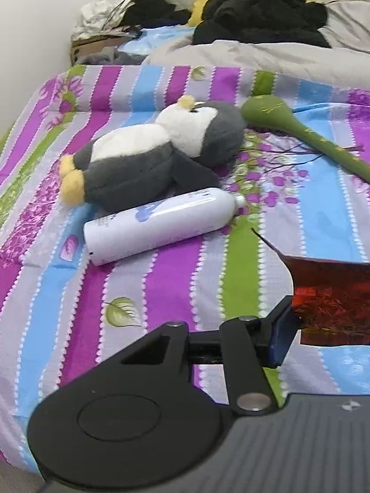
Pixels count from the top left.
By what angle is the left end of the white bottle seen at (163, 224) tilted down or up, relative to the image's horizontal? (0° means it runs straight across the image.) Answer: 17 degrees down
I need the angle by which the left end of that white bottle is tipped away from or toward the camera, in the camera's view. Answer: 8 degrees toward the camera
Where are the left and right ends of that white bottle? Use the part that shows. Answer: (86, 248) and (242, 201)
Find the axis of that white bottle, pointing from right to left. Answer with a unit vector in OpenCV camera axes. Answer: (-0.94, 0.30, -0.17)
